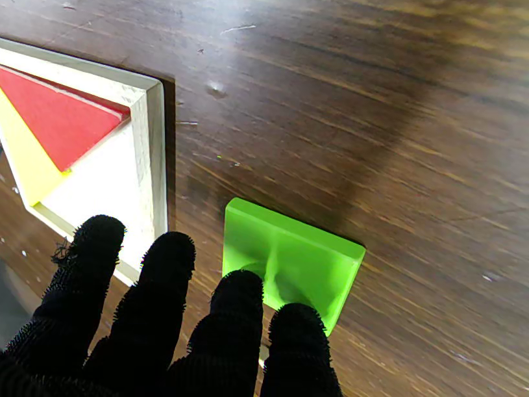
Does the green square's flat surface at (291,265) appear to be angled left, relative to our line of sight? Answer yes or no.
Yes
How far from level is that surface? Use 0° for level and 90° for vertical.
1 degree
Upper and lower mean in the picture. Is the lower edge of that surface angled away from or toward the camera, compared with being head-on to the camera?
Away
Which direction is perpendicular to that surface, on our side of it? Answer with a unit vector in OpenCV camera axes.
[-0.43, 0.54, -0.72]
